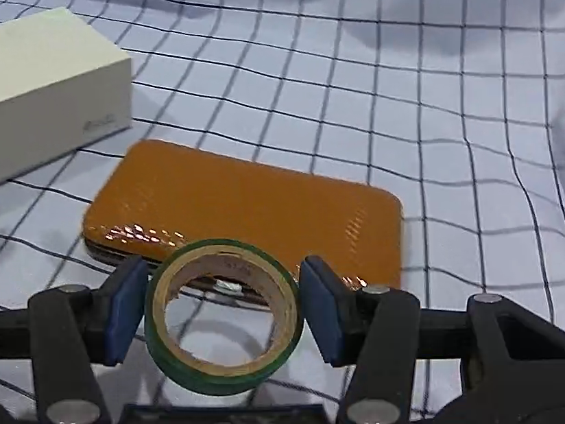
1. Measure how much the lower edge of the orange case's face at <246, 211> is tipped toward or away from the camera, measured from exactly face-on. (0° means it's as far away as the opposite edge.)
43 degrees toward
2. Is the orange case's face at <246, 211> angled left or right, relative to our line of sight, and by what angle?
6 degrees right
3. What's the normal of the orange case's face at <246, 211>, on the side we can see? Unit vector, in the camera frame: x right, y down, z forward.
[0.12, -0.68, -0.72]
